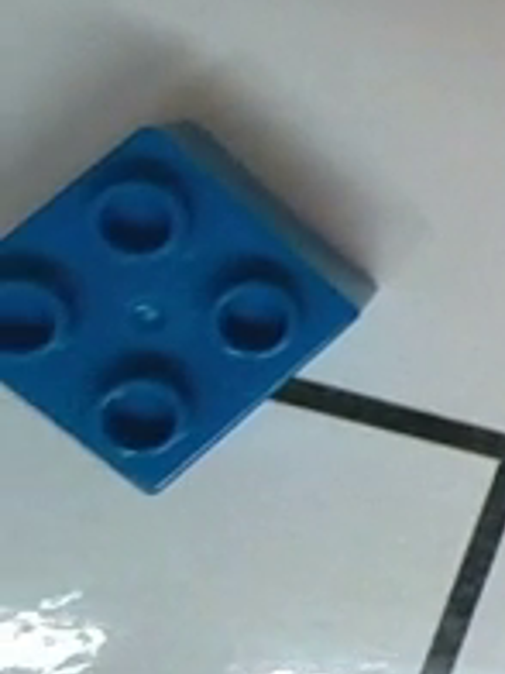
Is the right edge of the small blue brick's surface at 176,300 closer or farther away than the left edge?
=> closer
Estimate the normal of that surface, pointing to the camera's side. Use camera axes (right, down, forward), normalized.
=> (-0.15, 0.14, -0.98)
